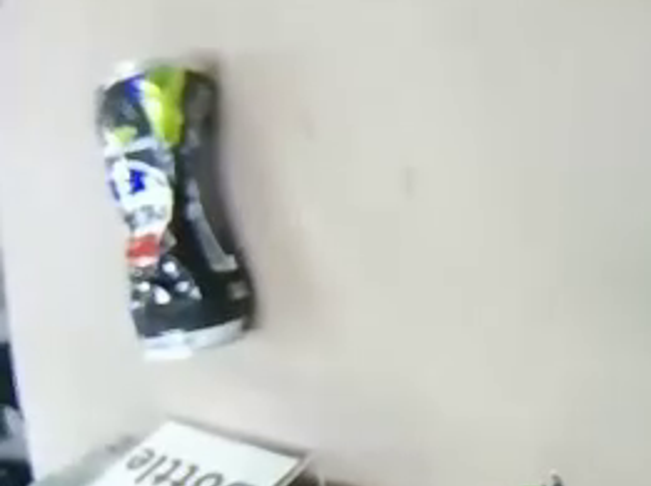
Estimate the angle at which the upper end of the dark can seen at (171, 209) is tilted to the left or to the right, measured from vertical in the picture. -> 12 deg left
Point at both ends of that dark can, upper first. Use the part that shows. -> (145, 66) and (206, 349)
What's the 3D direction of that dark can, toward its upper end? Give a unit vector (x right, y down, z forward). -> x=-0.25, y=-0.97, z=-0.01
